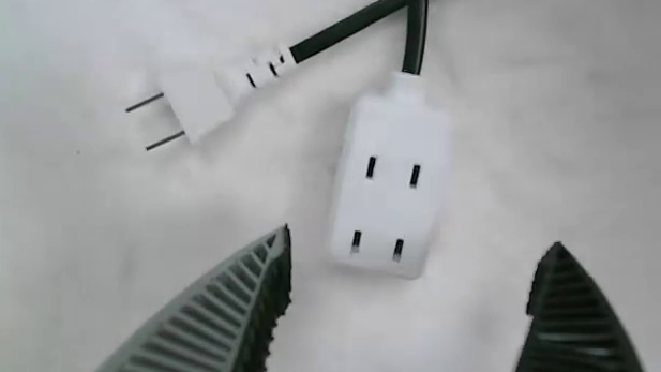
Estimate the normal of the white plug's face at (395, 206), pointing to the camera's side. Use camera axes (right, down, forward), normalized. [-0.14, 0.24, -0.96]
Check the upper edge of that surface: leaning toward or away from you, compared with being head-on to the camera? toward
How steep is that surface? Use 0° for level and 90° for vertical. 5 degrees
